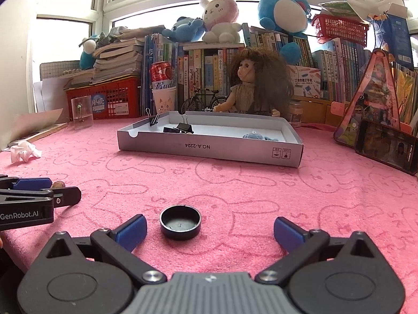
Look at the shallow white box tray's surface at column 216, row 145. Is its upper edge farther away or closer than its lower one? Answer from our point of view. closer
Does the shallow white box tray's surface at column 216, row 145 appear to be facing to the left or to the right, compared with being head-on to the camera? left
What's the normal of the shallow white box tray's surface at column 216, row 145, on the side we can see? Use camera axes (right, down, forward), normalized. [-0.23, 0.35, -0.91]
